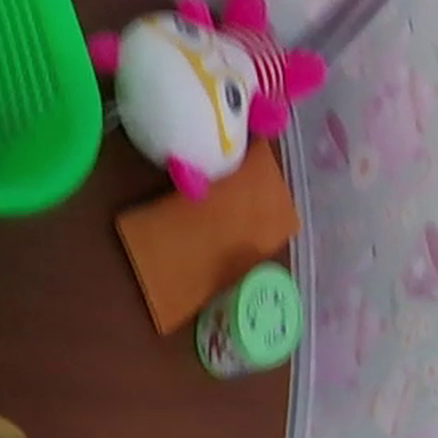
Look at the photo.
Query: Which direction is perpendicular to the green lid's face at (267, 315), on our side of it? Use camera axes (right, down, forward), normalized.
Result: (0.62, -0.25, -0.74)
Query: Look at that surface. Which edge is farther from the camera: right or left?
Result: Right.
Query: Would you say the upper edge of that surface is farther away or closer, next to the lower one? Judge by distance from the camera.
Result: Farther away.
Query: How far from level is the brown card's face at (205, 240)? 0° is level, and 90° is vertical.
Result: 6 degrees.
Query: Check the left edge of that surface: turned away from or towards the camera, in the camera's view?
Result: Towards.
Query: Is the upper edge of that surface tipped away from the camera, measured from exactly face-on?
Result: Yes.
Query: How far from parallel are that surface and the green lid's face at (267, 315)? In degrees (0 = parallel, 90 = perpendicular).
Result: 3 degrees.
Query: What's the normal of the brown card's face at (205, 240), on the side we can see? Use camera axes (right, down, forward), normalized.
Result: (0.62, -0.19, -0.76)
